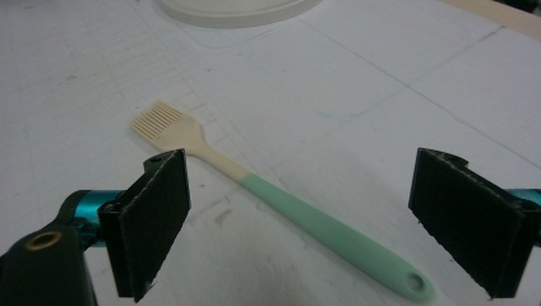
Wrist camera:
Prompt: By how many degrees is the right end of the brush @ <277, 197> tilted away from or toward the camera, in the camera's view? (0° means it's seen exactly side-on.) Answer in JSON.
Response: {"direction": "toward", "degrees": 26}

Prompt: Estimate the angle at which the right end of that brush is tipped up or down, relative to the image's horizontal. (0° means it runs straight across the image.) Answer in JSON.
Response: {"direction": "down", "degrees": 33}

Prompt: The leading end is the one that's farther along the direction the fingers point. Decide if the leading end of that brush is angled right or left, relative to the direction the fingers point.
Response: Left.

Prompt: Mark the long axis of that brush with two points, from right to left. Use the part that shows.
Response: <432, 299> and <141, 107>

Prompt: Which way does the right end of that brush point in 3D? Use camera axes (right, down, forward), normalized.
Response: x=0.78, y=0.46, z=-0.42

